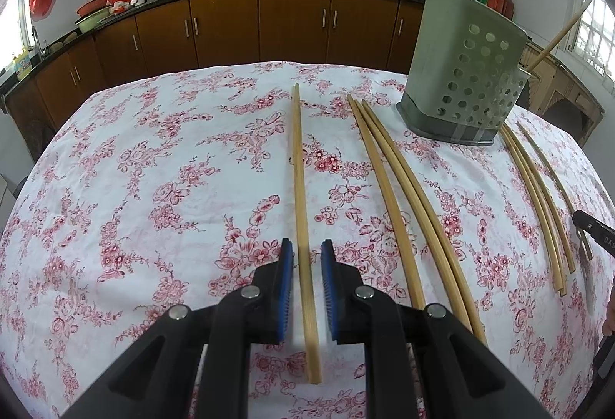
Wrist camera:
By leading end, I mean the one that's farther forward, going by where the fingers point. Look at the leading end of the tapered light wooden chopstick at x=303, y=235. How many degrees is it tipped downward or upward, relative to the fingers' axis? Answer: 36 degrees up.
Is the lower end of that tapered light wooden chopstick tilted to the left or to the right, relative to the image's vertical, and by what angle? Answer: 4 degrees right.
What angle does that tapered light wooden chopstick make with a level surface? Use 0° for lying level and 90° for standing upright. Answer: 0 degrees.
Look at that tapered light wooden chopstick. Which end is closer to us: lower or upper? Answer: Lower.
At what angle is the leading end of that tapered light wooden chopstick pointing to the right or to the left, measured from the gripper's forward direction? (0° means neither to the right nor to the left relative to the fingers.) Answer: 4 degrees left.
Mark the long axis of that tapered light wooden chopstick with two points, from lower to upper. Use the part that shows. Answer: x=313, y=383 and x=294, y=84
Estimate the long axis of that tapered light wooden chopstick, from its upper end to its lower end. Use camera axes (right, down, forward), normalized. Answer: [0.07, 0.83, -0.55]
